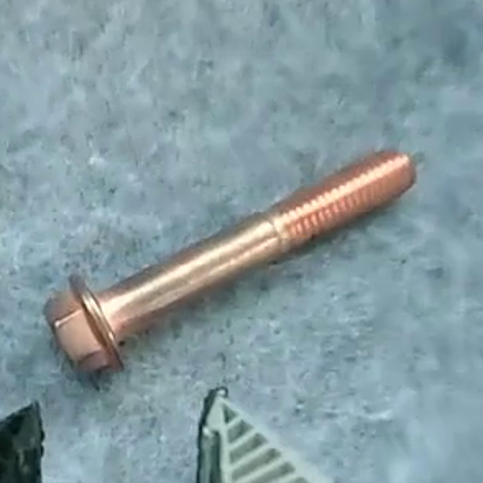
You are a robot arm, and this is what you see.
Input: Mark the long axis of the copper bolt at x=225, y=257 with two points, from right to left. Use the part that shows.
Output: x=414, y=162 and x=57, y=341
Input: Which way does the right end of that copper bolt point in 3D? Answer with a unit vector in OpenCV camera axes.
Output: x=0.86, y=-0.43, z=0.27
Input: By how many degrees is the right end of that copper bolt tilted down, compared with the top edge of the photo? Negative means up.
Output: -27
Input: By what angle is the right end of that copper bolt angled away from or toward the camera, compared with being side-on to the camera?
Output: away by 15°
